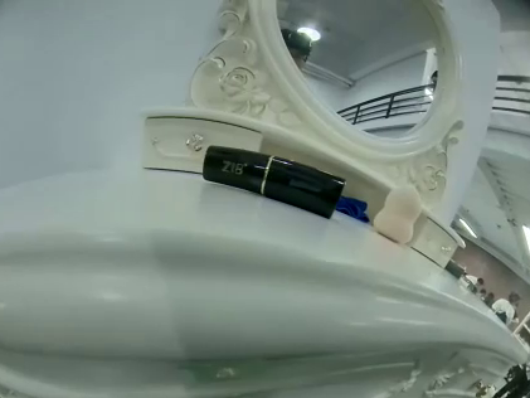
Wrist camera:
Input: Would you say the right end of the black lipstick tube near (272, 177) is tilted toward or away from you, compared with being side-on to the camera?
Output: Toward.
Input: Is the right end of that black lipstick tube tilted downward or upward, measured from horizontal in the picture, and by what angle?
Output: 16 deg down.
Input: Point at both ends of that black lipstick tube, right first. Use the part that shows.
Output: (337, 201) and (204, 161)
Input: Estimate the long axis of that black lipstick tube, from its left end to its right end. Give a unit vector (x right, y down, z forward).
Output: x=0.93, y=0.29, z=-0.24
